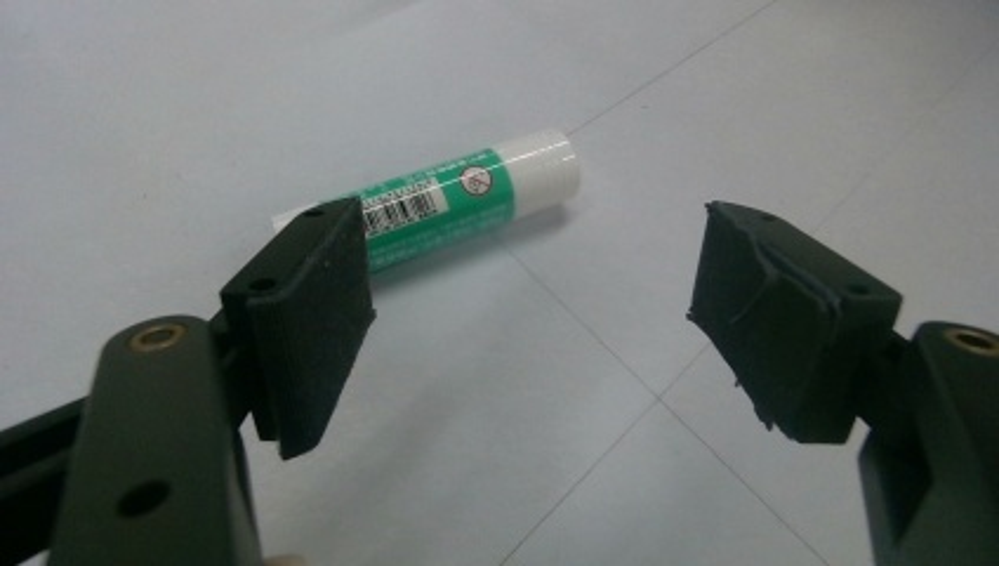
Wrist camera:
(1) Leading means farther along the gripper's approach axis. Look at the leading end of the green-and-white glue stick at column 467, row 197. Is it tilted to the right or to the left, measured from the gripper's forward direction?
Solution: To the right.
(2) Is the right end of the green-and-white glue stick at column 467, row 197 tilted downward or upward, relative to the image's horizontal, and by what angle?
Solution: Upward by 20°.
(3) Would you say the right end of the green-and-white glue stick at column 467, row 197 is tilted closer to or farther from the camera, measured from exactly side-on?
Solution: Farther from the camera.
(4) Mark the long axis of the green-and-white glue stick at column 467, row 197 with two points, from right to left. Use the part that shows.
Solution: column 576, row 158 and column 358, row 236
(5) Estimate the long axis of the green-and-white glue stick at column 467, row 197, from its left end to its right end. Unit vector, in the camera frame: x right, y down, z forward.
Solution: x=0.88, y=-0.37, z=0.29
